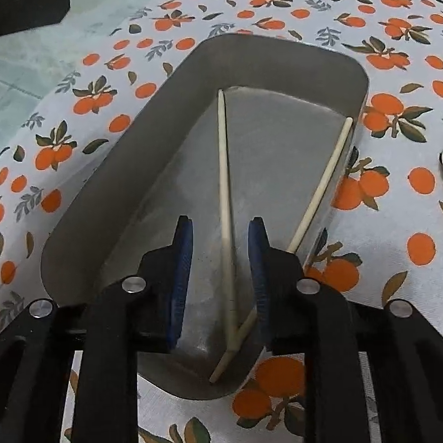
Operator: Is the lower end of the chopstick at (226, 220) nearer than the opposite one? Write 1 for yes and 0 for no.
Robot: 1
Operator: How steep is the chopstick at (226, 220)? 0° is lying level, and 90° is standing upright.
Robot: 0°
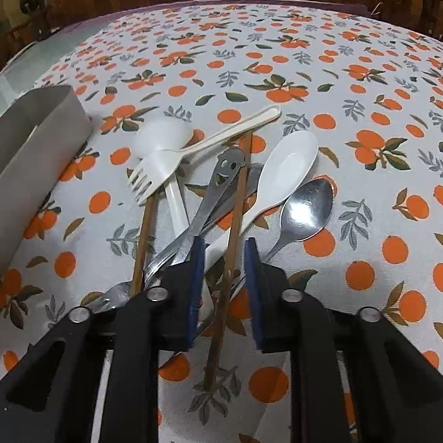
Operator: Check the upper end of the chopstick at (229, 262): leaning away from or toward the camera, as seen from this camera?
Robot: away
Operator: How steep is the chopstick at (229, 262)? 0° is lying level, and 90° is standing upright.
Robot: 3°
